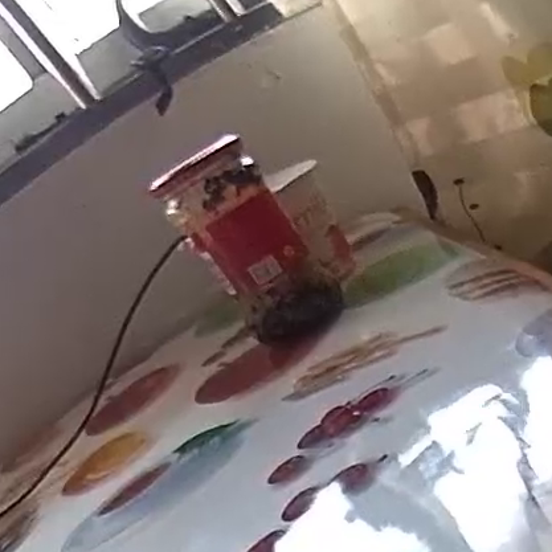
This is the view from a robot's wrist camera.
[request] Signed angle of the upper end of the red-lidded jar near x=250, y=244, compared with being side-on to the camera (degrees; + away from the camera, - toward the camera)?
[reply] -8
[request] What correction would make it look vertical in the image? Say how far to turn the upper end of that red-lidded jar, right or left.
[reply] Turn it 35° right
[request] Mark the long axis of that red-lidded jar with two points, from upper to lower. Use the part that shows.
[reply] x=188, y=157 and x=310, y=333
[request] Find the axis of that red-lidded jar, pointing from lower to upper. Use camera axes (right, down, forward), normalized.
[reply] [-0.53, -0.83, -0.19]
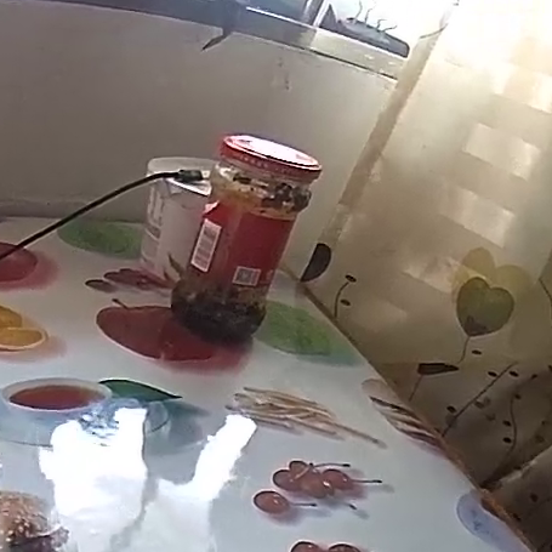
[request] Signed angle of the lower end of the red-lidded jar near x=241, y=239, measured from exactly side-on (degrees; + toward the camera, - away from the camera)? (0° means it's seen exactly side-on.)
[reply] -17
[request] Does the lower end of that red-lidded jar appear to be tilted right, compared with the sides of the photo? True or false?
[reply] False
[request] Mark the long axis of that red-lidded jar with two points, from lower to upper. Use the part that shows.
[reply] x=209, y=338 and x=276, y=141
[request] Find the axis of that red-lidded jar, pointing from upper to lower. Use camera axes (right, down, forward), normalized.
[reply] [-0.30, 0.90, 0.32]
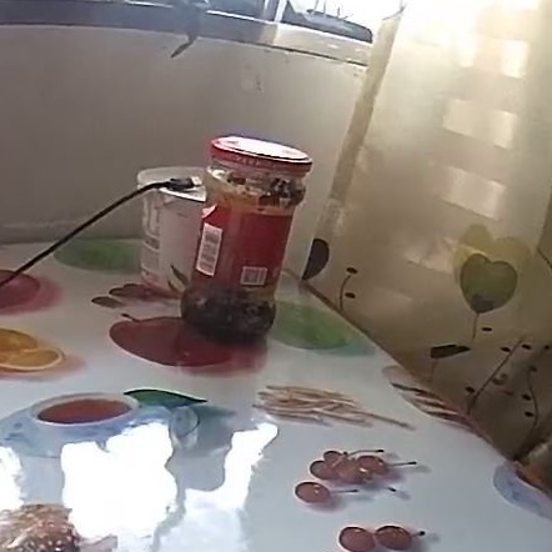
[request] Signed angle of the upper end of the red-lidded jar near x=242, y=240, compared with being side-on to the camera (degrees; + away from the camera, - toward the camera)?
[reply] -16
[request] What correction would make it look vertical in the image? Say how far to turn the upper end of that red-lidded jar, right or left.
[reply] Turn it 13° left
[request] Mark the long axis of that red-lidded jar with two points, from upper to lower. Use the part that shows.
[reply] x=266, y=141 and x=220, y=342
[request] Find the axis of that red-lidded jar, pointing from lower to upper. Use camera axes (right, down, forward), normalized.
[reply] [0.22, -0.93, -0.30]
